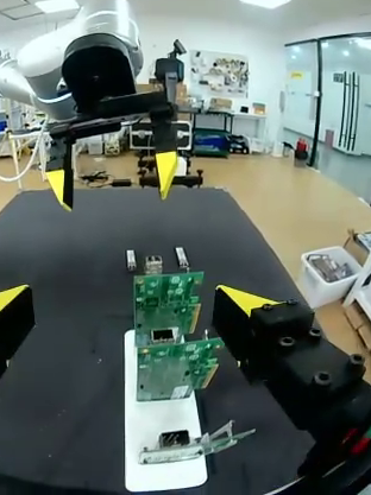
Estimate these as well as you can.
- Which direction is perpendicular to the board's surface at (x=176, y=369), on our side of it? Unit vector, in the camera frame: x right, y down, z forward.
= [0.19, 0.56, -0.80]
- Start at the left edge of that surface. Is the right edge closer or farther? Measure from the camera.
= Farther.
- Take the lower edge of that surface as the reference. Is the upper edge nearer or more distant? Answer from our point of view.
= Nearer.
